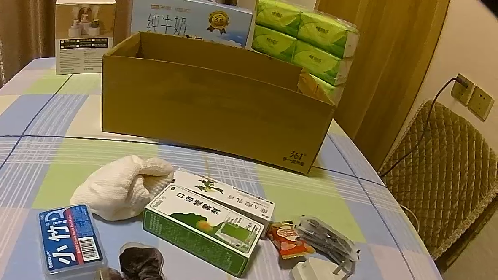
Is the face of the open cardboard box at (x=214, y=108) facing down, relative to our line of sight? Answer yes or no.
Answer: Yes
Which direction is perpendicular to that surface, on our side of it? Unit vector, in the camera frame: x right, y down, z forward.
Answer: [0.05, 0.49, -0.87]
